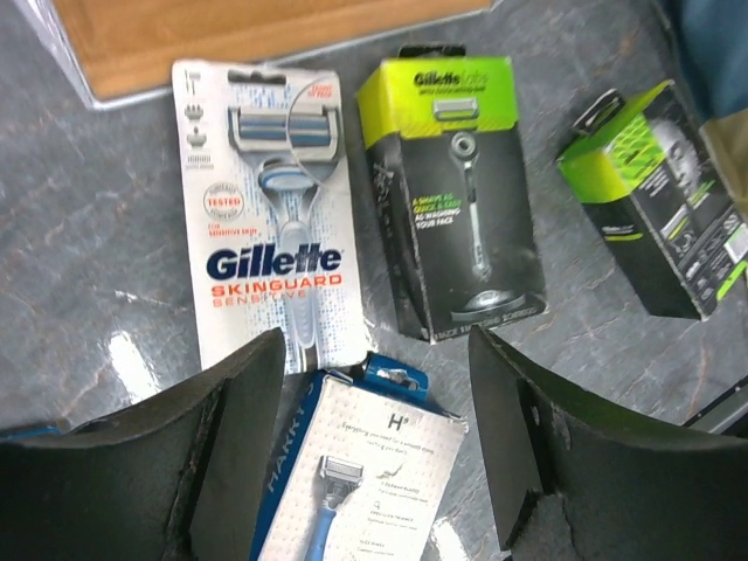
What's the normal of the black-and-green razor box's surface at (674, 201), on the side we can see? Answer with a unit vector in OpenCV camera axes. [0.35, 0.02, -0.94]
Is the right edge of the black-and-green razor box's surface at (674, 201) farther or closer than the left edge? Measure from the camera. farther
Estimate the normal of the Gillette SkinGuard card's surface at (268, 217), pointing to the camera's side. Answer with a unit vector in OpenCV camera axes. [0.34, -0.02, -0.94]
